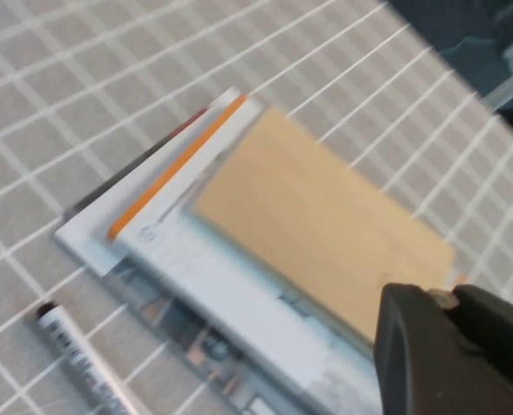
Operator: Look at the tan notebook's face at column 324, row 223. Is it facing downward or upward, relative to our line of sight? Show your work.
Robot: Normal (right, down, forward): x=0.41, y=-0.45, z=-0.79
Result: upward
